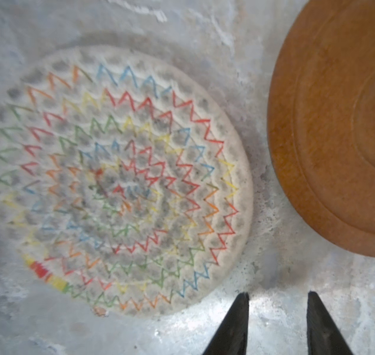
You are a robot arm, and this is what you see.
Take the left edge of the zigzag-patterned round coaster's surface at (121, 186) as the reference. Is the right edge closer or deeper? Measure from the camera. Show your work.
Normal (right, down, forward): [-0.33, 0.14, -0.93]
Result: closer

